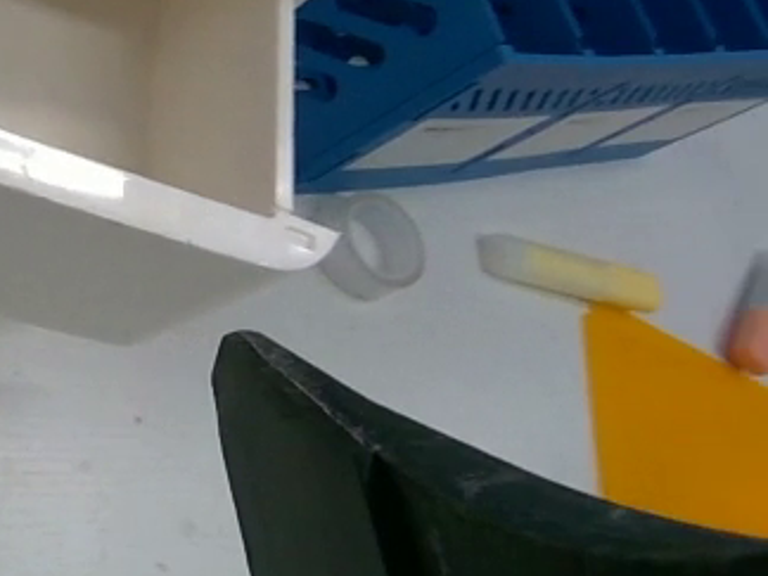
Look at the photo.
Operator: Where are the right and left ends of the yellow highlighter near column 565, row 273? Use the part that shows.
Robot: column 662, row 296 and column 475, row 251
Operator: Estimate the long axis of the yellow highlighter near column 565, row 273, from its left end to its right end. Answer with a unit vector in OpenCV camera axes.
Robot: x=0.76, y=0.17, z=0.62
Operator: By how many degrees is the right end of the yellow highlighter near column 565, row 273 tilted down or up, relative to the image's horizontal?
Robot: down by 14 degrees
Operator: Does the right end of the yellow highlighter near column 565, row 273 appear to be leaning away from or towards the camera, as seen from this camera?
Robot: away
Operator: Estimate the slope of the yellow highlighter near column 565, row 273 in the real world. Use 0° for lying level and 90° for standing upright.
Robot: 4 degrees
